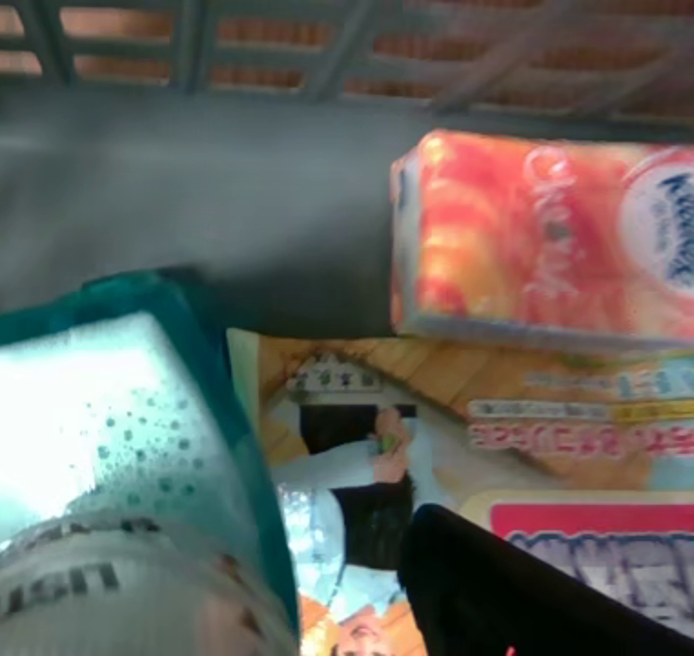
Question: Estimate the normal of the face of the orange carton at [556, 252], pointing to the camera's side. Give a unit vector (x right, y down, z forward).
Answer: (0.31, -0.10, -0.94)

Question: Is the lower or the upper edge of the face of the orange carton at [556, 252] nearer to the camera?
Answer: Lower.

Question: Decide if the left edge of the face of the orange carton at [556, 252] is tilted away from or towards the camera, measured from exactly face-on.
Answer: Towards.

